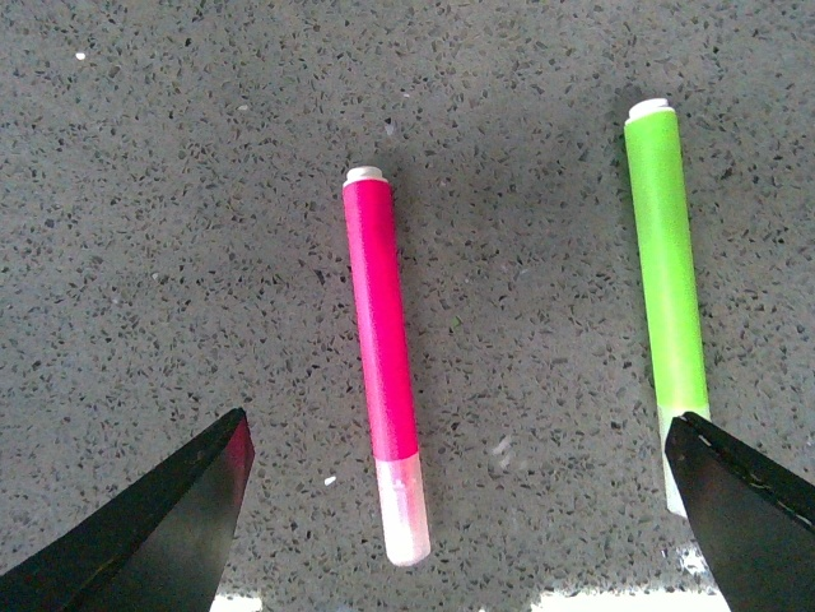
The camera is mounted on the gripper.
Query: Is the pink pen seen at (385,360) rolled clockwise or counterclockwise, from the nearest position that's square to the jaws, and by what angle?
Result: 9 degrees counterclockwise.
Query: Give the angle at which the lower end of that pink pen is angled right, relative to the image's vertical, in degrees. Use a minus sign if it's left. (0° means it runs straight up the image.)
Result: 7
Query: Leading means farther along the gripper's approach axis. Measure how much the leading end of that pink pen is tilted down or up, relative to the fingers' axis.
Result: 59 degrees up.
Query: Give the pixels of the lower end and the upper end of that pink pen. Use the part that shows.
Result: (409,565) and (363,167)
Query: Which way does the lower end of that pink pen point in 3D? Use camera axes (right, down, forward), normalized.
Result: [0.12, 0.99, -0.02]
